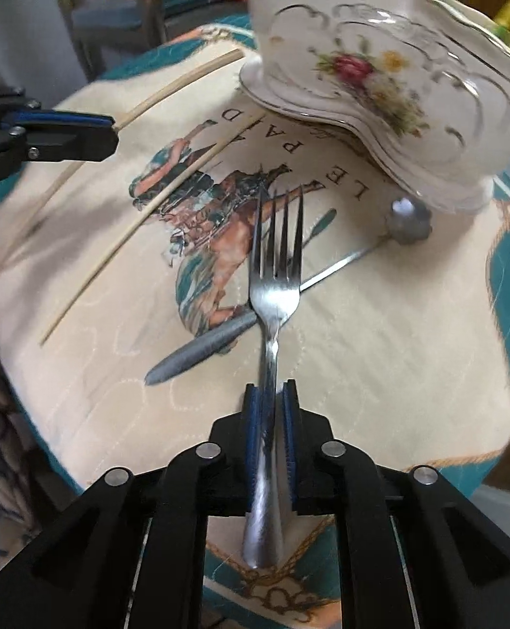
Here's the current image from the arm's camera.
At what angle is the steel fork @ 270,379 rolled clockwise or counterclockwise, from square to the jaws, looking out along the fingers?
clockwise by 2°
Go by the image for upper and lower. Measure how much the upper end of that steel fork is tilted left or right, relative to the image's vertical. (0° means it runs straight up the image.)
right by 2°
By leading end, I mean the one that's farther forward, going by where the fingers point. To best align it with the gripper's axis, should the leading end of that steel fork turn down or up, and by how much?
turn it down by 61°
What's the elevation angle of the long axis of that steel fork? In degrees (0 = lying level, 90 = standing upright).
2°
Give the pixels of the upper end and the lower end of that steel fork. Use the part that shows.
276,187 and 265,568
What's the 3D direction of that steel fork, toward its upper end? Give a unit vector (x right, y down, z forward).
(0.04, -0.96, 0.27)
